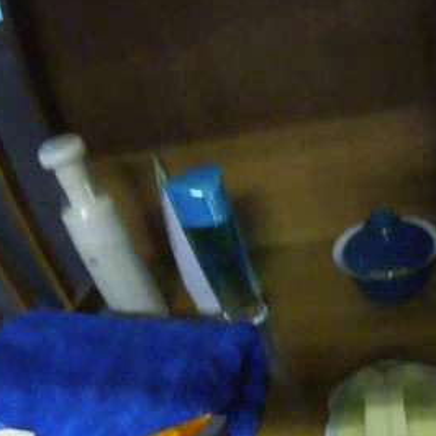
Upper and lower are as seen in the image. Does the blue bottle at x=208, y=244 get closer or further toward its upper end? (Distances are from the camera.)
closer

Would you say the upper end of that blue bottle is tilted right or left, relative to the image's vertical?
left

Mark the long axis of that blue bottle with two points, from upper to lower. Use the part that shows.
x=179, y=156 and x=241, y=332

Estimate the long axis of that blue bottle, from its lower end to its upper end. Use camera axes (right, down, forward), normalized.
(-0.23, -0.83, -0.50)

